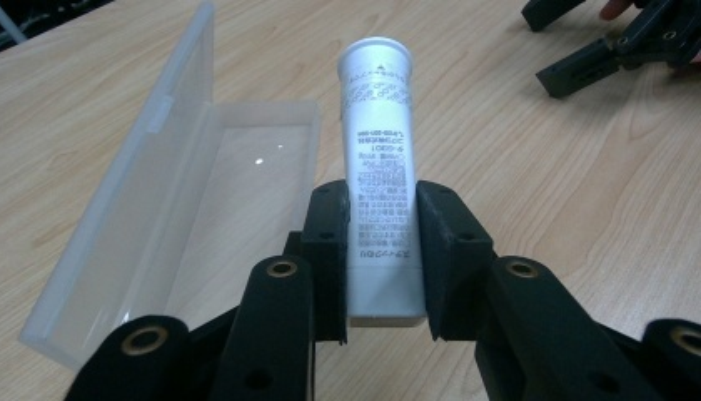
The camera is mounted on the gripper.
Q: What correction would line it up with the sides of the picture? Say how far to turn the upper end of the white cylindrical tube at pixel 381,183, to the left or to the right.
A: turn it 3 deg right
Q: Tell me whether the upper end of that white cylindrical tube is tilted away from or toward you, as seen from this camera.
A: away
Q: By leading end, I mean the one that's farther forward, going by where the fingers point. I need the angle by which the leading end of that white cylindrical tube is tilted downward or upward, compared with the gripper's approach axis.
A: 52 deg up
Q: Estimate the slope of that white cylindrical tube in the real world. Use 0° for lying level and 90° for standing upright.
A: 14 deg
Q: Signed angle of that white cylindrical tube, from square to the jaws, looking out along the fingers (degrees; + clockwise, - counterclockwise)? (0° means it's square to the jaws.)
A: -1
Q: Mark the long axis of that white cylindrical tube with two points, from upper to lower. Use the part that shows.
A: 374,37 and 387,325
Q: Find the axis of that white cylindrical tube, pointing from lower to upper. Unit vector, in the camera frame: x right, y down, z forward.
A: x=-0.01, y=-0.94, z=0.35
